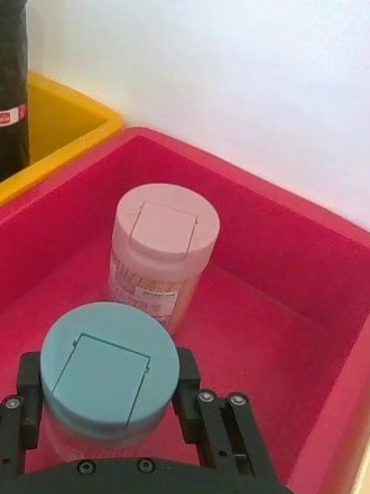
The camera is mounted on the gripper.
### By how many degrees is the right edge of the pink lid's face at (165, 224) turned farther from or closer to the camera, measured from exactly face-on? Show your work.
Normal (right, down, forward): x=0.20, y=-0.67, z=-0.71
Result: Farther by 13 degrees.

